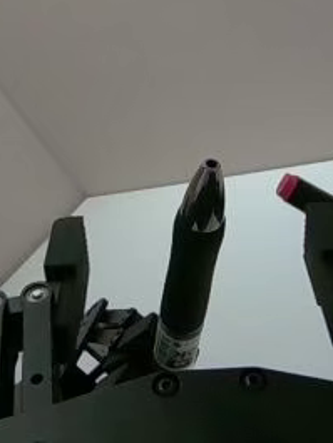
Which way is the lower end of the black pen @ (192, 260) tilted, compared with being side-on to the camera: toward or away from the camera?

away from the camera

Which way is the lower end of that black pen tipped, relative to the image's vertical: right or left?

left

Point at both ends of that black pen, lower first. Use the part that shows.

(169, 369) and (214, 159)

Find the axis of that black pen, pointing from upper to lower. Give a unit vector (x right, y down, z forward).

(-0.13, 0.70, 0.70)

